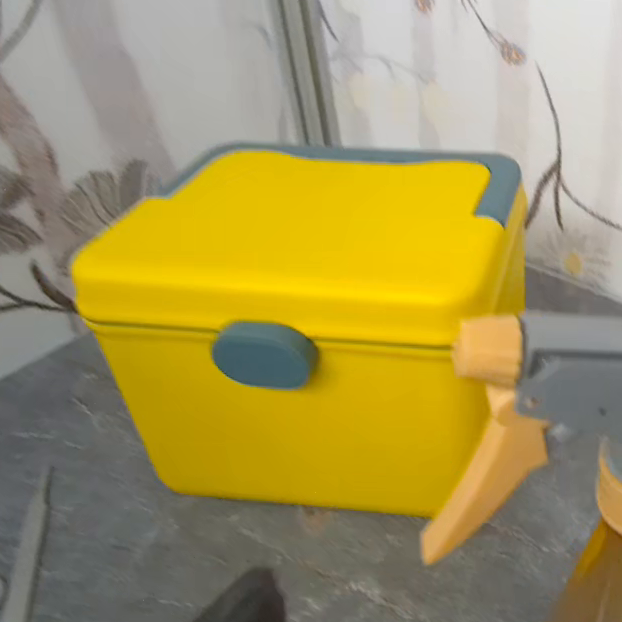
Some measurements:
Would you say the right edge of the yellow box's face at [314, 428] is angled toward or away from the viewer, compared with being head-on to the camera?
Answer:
Toward.
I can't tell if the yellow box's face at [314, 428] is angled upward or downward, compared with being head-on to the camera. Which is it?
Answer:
Down.
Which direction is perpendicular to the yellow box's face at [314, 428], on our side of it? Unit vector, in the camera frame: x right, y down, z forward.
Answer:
[-0.39, 0.60, -0.70]
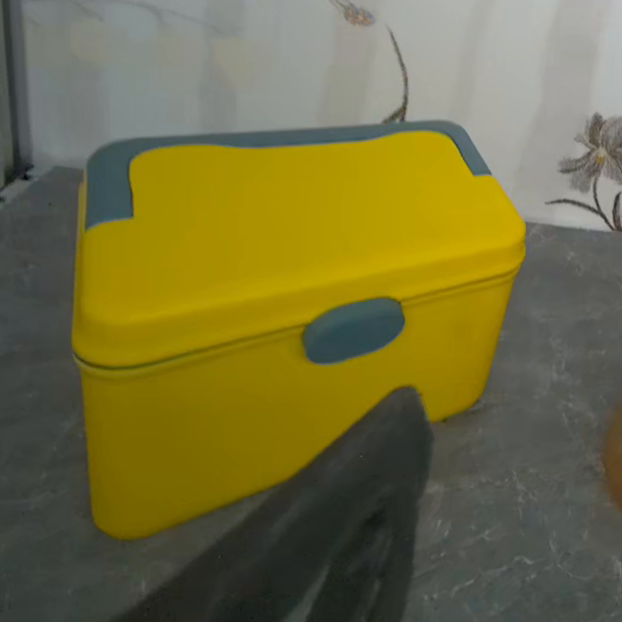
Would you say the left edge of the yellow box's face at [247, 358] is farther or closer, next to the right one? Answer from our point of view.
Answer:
Closer.
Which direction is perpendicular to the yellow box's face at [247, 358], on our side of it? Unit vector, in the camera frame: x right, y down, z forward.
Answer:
[0.21, 0.70, -0.69]
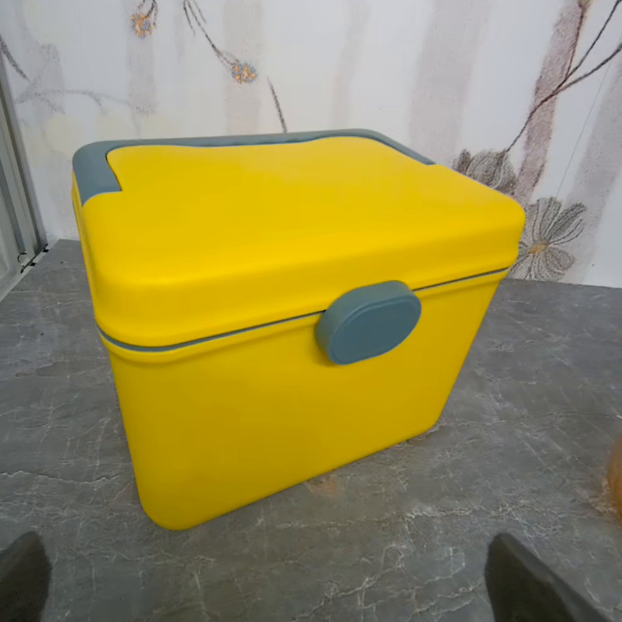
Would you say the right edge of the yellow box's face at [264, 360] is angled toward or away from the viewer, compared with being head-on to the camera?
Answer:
Away.
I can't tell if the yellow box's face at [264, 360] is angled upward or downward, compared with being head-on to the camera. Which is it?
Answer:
Down.
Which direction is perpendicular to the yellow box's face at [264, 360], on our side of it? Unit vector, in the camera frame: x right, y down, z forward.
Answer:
[0.48, 0.58, -0.66]
